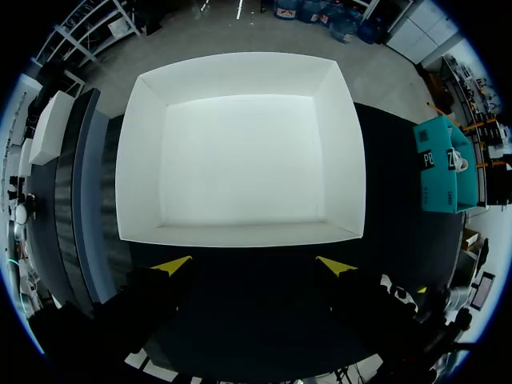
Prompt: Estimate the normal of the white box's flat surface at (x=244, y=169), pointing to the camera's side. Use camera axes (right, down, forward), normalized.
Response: [0.01, -0.02, -1.00]

